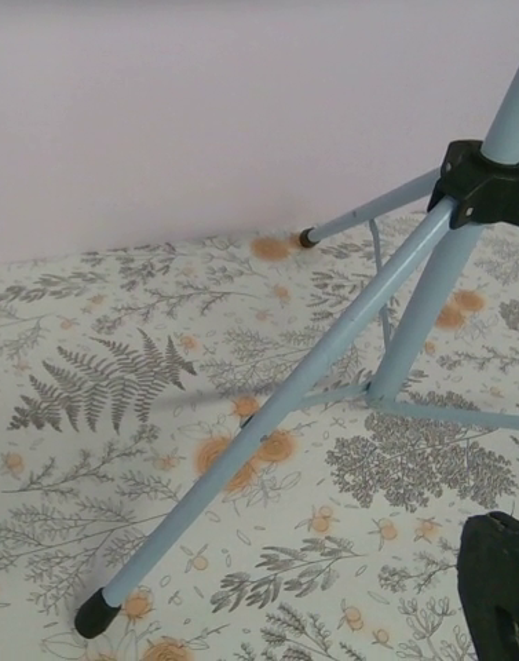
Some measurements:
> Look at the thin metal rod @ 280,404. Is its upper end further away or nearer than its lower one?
Nearer.
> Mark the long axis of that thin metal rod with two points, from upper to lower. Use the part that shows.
455,203 and 106,601
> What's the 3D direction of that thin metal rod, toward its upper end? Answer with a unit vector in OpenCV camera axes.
(0.64, -0.76, -0.08)
